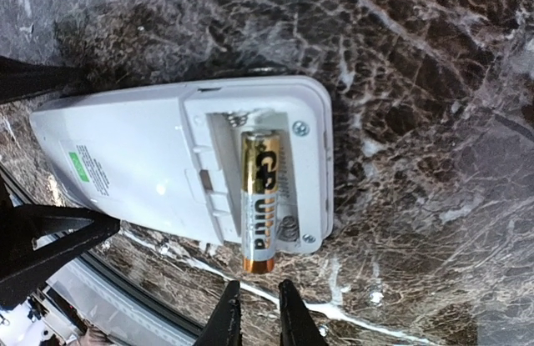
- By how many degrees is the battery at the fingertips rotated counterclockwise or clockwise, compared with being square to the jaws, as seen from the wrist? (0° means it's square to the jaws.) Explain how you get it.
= Ends: upper (261, 130); lower (257, 273)
Axis, lower to upper (right, down, forward): x=0.03, y=-0.92, z=-0.39
Fingers: x=-0.02, y=-0.51, z=0.86
Result: CW by 2 degrees
